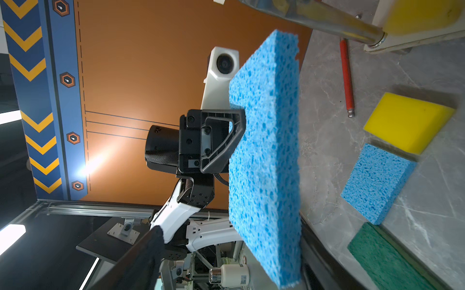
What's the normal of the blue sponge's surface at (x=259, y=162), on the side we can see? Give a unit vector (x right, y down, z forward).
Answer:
[-0.94, -0.02, -0.34]
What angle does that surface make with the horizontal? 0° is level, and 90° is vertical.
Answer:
8 deg
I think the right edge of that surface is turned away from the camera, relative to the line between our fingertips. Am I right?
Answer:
No
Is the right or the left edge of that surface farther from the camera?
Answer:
The left edge
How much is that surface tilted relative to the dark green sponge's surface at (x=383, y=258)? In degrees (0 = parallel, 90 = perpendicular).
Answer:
10 deg
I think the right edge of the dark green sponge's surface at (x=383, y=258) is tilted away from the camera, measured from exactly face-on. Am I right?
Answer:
No
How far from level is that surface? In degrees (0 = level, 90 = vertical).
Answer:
1 deg
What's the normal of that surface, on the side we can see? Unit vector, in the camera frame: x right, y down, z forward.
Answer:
[-0.95, -0.16, -0.26]
